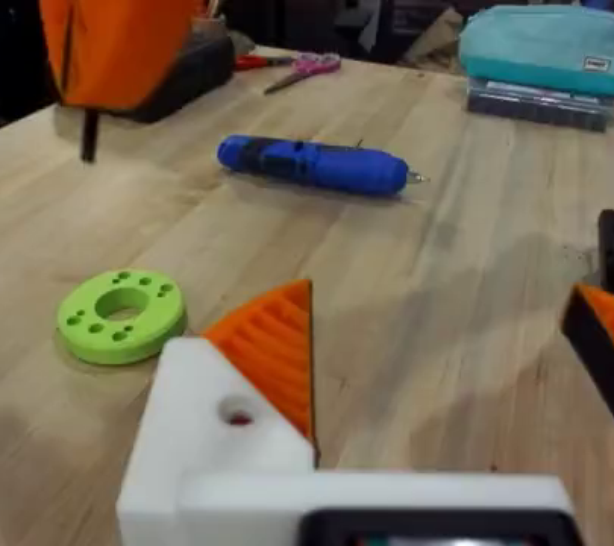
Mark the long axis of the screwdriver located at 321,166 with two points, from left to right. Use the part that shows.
217,149 and 424,182

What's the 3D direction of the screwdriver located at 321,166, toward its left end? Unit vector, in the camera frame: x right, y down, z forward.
(-0.94, -0.20, 0.27)

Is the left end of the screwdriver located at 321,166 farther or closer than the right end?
farther

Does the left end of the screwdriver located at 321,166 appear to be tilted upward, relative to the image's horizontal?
yes

